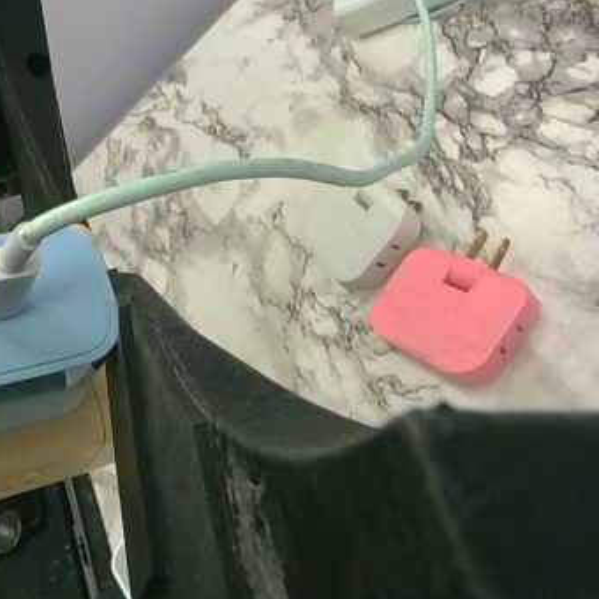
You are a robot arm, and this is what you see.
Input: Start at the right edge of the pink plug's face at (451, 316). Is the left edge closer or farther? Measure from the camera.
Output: Farther.
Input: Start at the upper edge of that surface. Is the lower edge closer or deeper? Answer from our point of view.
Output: Closer.
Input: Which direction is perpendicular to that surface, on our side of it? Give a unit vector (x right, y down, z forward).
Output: (-0.50, -0.42, -0.76)
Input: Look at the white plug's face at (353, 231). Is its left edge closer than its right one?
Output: No.
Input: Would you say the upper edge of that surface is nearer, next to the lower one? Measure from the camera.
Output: No.
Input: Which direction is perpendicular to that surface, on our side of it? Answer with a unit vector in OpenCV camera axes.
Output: (-0.69, -0.24, -0.69)
